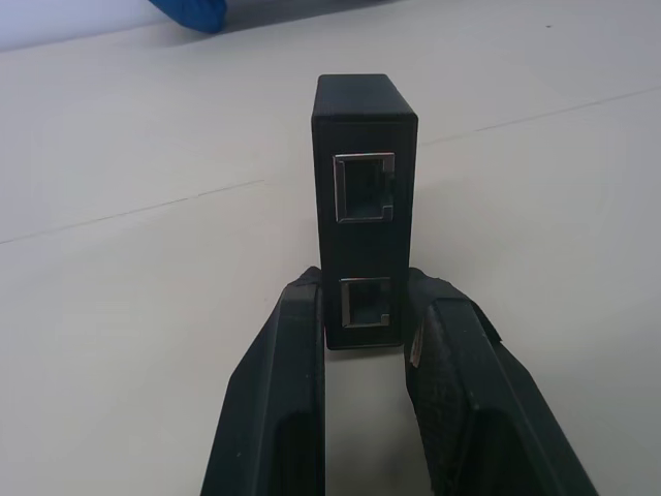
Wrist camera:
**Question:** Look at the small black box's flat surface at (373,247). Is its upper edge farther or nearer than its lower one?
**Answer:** nearer

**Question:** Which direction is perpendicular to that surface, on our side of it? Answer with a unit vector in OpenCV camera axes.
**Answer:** [-0.08, 0.37, -0.93]

